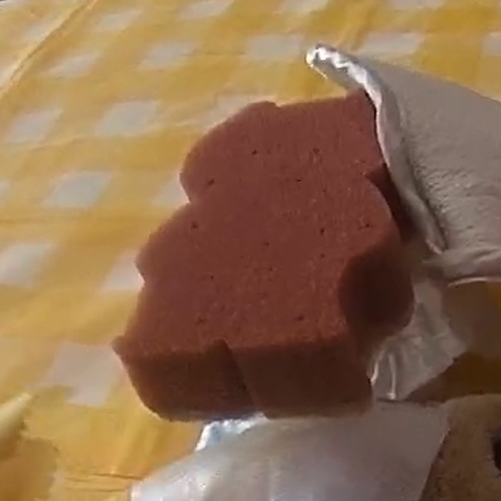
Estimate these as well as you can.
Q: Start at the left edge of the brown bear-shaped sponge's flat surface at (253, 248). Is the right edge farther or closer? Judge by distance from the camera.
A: closer
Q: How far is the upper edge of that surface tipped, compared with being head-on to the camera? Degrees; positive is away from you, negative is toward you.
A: 49
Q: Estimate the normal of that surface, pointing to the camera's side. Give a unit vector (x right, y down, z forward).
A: (-0.29, -0.72, -0.63)
